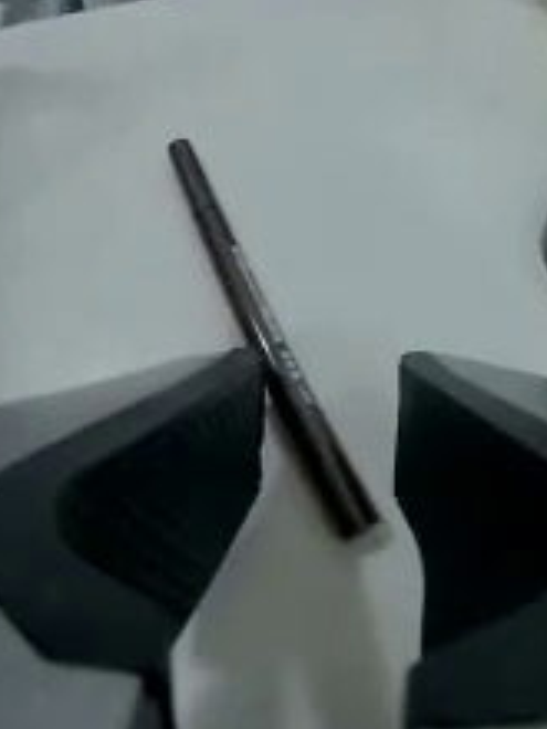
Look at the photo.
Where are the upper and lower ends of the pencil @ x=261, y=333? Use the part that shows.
x=178, y=140 and x=365, y=534
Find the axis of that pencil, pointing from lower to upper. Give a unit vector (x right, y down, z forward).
(-0.40, -0.83, 0.39)
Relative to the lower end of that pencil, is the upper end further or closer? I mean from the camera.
further
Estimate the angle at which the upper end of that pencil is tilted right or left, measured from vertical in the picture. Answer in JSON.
{"direction": "left", "degrees": 25}
